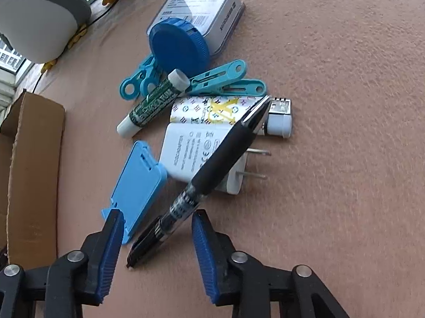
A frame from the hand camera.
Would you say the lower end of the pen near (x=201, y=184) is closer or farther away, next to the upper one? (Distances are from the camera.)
Farther away

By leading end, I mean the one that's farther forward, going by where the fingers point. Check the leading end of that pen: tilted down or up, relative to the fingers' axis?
Down

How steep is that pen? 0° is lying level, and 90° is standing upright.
13°

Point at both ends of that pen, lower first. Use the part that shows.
(x=125, y=265) and (x=271, y=97)

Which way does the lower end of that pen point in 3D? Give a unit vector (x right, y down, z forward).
[-0.60, 0.73, 0.34]

